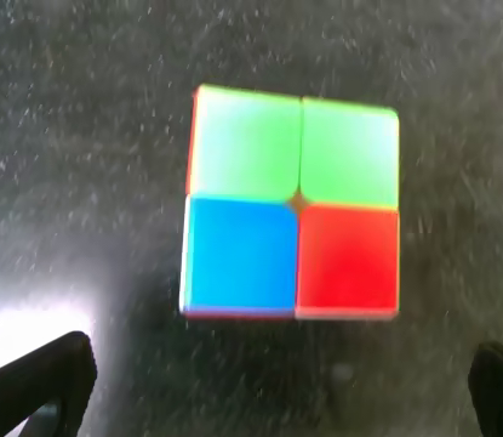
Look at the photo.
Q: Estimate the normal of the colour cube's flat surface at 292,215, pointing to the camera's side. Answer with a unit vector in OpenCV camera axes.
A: x=0.13, y=-0.13, z=-0.98
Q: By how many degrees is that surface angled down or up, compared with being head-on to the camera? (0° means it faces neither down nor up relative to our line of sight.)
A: 8° up
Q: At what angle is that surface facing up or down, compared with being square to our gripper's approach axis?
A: 41° up
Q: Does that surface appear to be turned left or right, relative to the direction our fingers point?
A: right
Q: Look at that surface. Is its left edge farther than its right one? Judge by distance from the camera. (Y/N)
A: N
